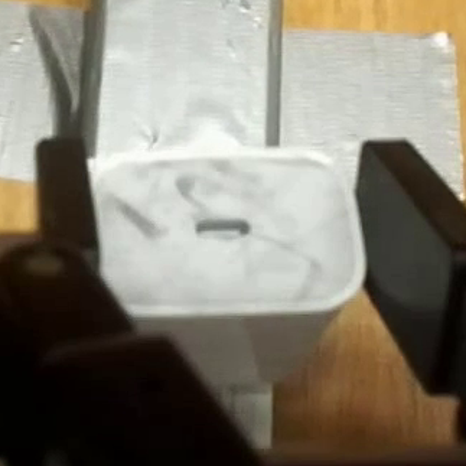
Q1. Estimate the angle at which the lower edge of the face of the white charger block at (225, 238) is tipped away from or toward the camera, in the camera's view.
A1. 22 deg toward

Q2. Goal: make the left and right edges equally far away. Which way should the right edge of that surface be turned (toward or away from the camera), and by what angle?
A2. turn it 5 deg toward the camera

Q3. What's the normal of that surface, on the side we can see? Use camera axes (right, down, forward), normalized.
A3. (0.09, -0.37, -0.92)

